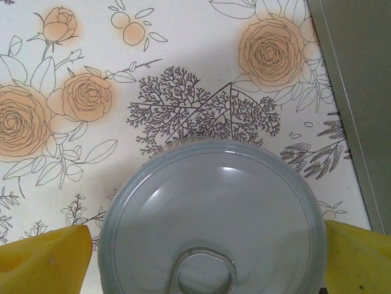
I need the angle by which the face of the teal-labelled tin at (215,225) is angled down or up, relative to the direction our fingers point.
up by 23 degrees
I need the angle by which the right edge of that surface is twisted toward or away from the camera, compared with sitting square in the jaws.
away by 1 degree
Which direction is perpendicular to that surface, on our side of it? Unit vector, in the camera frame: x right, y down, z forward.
x=0.01, y=0.04, z=-1.00
